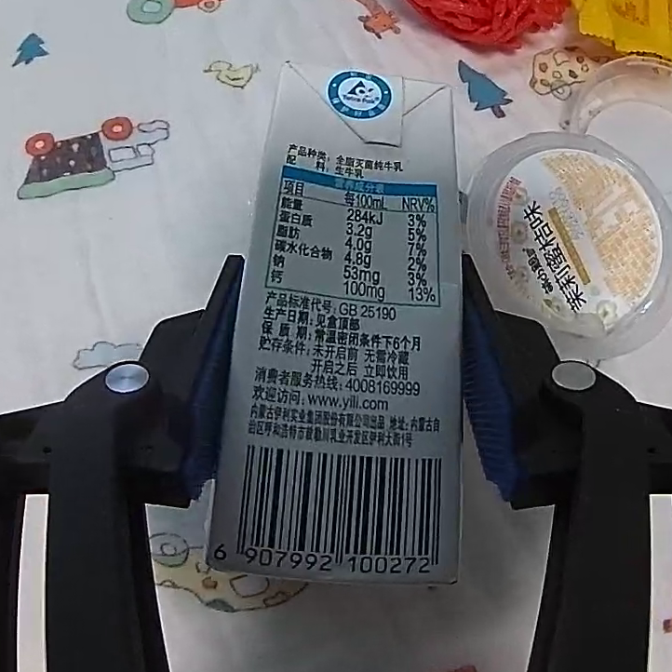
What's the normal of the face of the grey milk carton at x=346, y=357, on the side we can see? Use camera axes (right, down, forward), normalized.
[0.10, -0.28, -0.96]
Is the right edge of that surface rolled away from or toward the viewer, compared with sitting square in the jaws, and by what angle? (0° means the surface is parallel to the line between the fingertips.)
5° away from the viewer.
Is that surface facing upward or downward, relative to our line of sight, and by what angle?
14° upward.
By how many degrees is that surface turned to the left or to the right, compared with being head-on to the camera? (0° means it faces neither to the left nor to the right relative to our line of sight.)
7° to the right.
